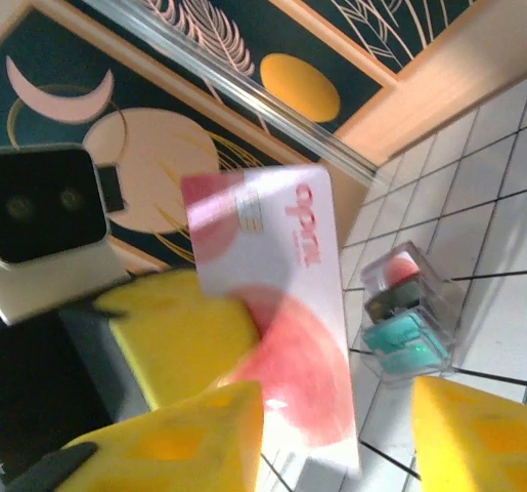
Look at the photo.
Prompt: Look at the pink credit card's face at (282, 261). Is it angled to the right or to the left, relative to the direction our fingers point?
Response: to the left

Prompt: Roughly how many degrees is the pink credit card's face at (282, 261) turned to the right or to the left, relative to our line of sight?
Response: 39° to the left

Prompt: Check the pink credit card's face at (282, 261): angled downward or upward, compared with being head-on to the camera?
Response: downward

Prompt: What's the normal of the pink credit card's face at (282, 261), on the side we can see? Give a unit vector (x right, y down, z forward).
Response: [-0.64, 0.27, -0.72]

